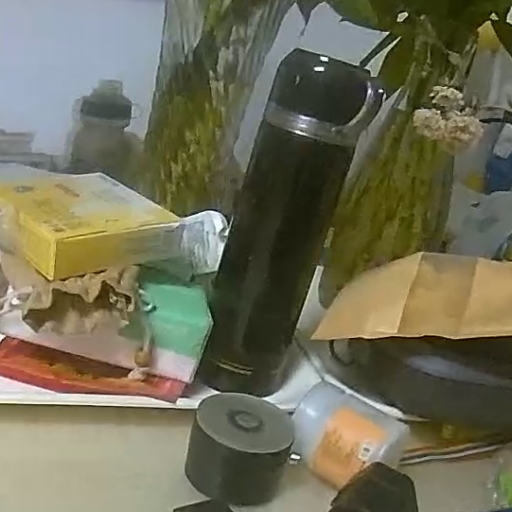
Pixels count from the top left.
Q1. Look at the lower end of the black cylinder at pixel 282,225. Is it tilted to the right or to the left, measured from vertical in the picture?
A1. left

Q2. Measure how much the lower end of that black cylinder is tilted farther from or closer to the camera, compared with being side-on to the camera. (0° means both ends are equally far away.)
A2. 15 degrees farther

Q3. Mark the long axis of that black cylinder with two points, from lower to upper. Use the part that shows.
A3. 235,394 and 332,58

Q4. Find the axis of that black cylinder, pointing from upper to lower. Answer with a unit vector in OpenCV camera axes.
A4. (-0.25, 0.92, 0.30)

